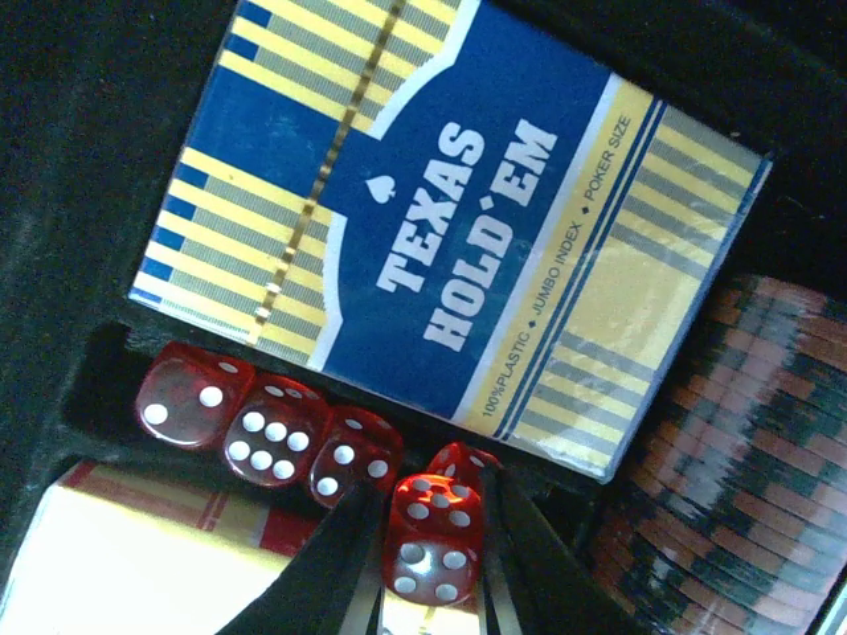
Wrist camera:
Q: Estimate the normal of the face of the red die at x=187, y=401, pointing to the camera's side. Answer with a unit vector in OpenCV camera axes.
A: x=0.09, y=0.13, z=-0.99
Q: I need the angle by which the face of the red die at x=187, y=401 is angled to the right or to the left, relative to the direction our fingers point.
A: right by 7°
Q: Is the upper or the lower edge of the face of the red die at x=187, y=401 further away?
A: lower
